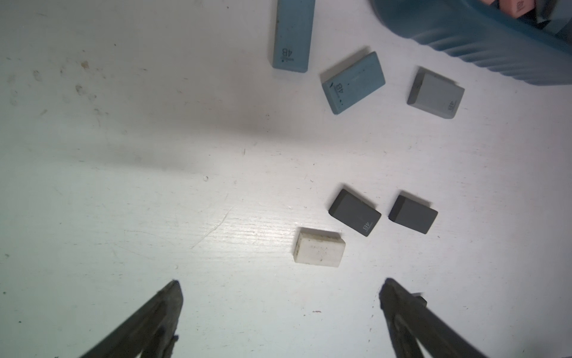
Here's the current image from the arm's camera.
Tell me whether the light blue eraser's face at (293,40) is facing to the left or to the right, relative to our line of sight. Right.
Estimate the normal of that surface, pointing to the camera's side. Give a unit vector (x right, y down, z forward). x=0.19, y=0.26, z=-0.95
